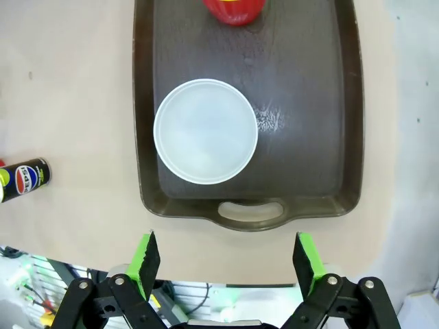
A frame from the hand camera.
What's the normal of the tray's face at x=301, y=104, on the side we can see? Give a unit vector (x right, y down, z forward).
(-0.09, 0.18, -0.98)
